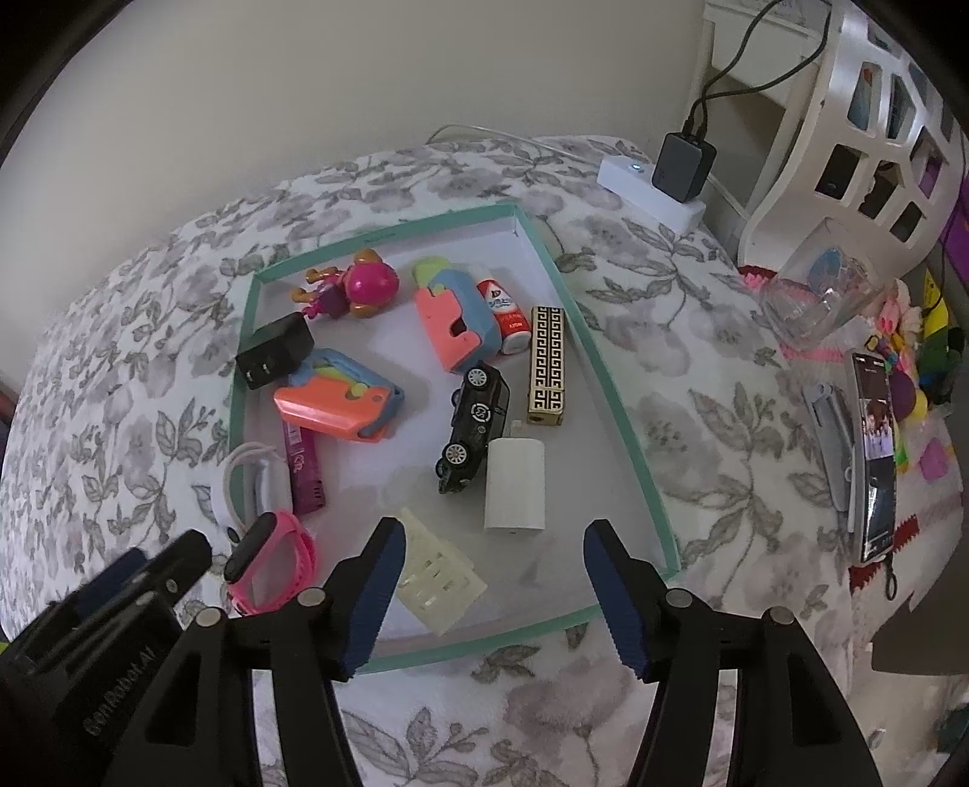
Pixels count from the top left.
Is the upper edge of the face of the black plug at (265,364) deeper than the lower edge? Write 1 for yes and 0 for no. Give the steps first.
Normal (right, down, forward): [0.25, 0.41, -0.88]
Result: 0
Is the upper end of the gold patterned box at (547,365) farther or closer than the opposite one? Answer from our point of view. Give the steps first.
Ends: upper (548,306); lower (545,425)
Axis, lower to upper (right, down, forward): [0.10, -0.87, 0.48]
Result: farther
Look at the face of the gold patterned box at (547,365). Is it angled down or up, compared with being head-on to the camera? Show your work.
Normal (right, down, forward): [-0.03, -0.48, -0.88]
Result: up
